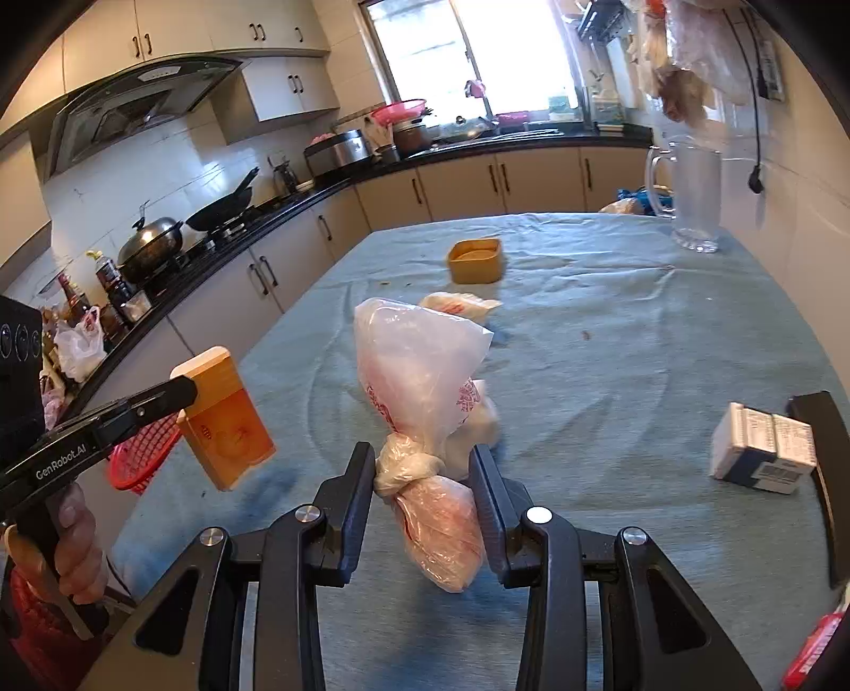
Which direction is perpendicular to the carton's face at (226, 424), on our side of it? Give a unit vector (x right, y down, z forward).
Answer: (0.70, 0.16, -0.70)
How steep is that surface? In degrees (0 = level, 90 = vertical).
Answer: 83 deg
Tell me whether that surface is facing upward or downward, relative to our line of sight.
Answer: down
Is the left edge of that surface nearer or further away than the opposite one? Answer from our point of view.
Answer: nearer
